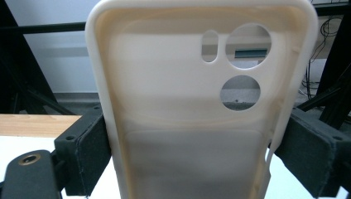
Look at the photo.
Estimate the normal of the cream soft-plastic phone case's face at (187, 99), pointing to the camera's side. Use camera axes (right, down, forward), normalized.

(-0.01, 0.40, -0.92)

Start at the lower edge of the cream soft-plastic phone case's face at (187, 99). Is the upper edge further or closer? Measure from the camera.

closer

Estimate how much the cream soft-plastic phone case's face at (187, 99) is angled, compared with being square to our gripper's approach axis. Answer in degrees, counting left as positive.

1

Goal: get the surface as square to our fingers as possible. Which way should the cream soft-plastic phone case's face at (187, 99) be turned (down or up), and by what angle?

turn it 6 degrees up

